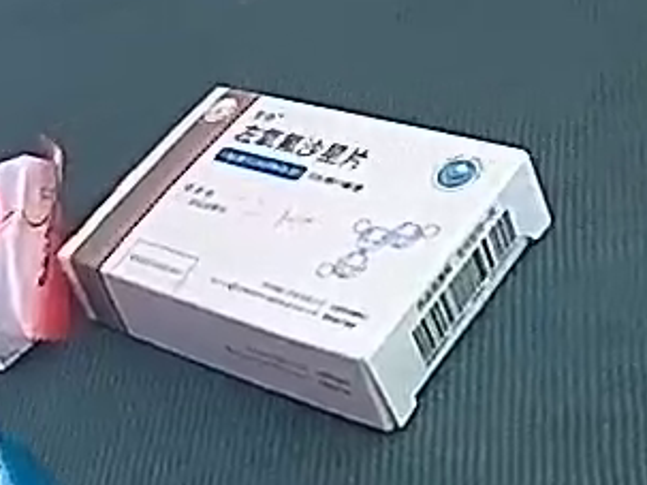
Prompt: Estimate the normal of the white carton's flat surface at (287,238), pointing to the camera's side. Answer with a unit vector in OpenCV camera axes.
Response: x=-0.32, y=-0.73, z=-0.61

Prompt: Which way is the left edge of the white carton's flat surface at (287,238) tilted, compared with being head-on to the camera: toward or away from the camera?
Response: Away from the camera

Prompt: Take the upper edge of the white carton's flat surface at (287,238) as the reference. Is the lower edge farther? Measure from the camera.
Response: Nope

